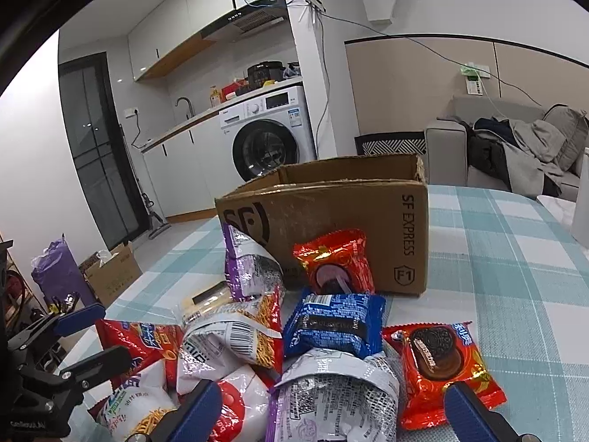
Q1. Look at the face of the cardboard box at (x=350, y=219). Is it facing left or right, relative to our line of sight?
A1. Left.

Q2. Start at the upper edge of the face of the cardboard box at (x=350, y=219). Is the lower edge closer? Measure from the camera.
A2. No.

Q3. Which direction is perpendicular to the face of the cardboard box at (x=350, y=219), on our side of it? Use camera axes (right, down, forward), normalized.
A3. [-0.42, 0.41, -0.81]

